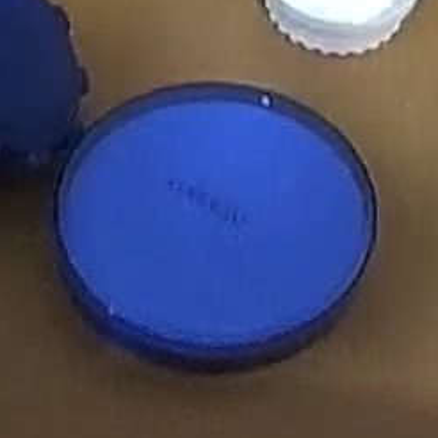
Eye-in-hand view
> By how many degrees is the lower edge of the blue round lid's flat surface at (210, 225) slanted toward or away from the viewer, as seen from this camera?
25° toward the viewer.
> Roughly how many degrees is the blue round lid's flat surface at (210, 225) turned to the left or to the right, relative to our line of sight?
2° to the right.
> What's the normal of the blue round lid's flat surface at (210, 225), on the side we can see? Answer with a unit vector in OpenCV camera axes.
x=0.04, y=-0.43, z=-0.90
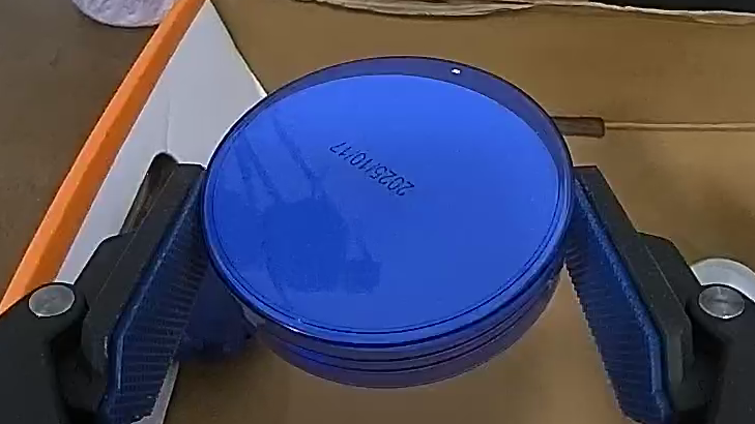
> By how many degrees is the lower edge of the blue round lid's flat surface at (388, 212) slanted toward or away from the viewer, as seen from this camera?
34° toward the viewer.
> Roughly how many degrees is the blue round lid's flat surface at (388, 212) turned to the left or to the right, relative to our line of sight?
5° to the left.
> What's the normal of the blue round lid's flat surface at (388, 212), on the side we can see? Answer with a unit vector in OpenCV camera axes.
x=-0.08, y=-0.57, z=-0.82
